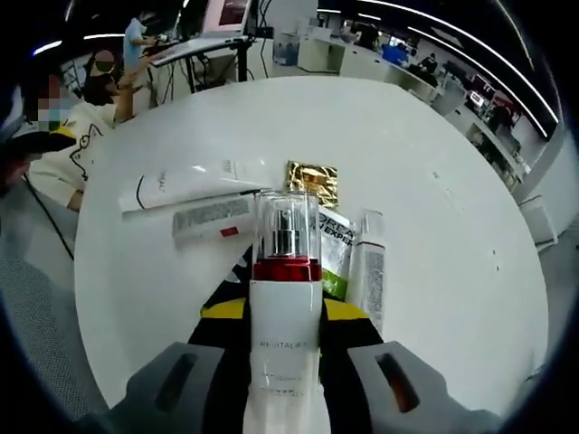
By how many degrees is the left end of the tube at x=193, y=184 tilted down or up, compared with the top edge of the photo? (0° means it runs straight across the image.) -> 10 degrees down
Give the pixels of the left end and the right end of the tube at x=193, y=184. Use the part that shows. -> x=119, y=200 and x=270, y=173
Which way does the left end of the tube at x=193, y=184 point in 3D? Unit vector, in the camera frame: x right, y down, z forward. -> (-0.92, 0.17, -0.34)
